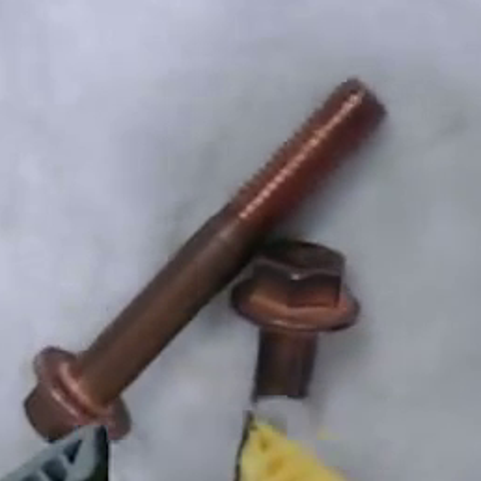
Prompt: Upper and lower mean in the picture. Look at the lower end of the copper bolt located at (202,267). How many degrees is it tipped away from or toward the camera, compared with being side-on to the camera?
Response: Away by 10 degrees

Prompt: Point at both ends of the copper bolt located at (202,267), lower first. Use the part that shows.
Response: (41,434) and (370,92)

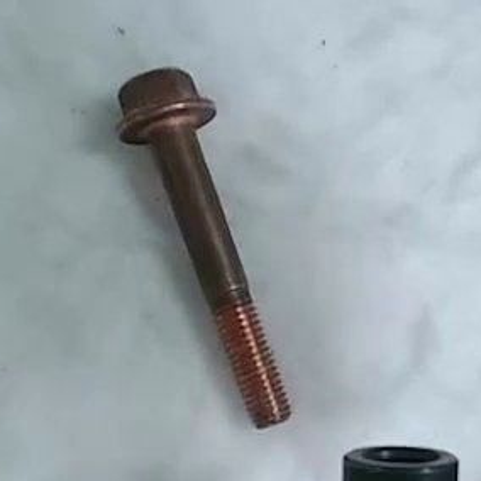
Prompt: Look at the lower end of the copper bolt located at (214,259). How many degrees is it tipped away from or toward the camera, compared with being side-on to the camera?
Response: Toward by 10 degrees

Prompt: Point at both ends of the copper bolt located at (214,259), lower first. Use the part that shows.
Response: (275,424) and (146,72)

